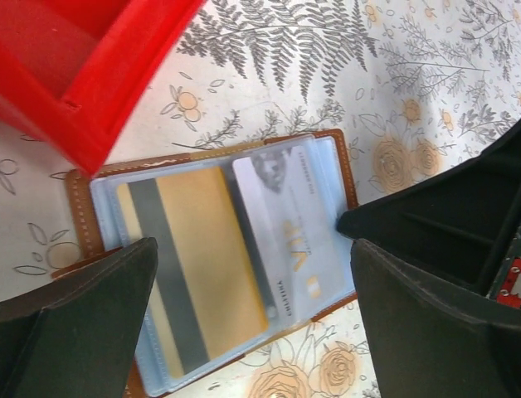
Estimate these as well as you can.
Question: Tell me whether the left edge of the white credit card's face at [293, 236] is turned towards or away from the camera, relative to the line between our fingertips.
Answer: towards the camera

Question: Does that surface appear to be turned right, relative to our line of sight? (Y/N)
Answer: Y

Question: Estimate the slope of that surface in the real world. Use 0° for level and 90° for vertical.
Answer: 2°

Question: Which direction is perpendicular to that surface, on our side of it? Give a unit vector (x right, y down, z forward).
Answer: x=0.52, y=-0.15, z=-0.84

